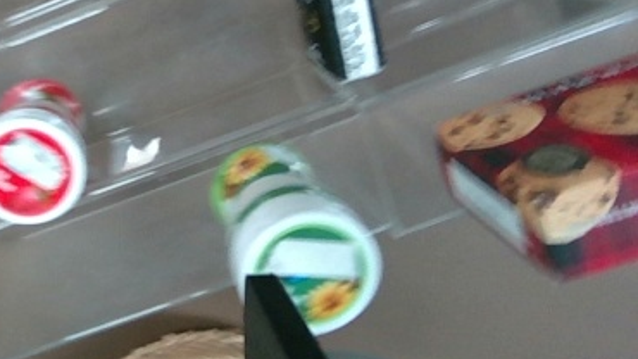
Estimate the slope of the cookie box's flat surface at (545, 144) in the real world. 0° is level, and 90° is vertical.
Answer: 87°
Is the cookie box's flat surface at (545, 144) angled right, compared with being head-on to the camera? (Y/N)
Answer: N
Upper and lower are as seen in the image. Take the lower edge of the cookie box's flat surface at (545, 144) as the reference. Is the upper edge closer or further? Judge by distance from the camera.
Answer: further
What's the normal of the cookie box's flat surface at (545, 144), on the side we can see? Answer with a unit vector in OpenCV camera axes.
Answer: x=-0.26, y=-0.83, z=-0.50
